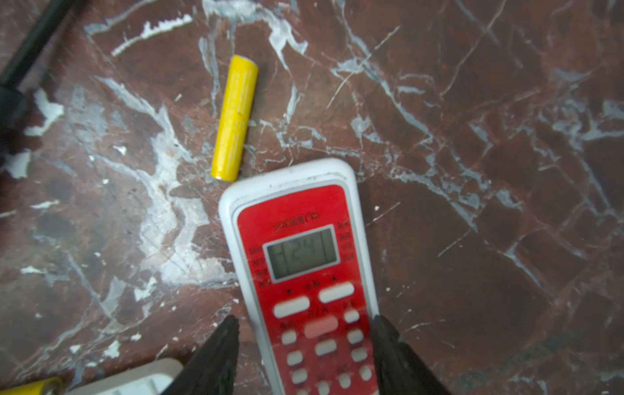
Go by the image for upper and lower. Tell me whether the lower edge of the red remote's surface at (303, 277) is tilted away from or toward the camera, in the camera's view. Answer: Away
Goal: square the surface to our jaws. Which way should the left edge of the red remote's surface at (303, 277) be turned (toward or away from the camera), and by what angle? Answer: Turn it away from the camera by 6 deg
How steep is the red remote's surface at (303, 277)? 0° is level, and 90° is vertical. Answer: 1 deg
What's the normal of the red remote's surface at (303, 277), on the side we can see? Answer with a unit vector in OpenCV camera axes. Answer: x=0.15, y=0.15, z=-0.98
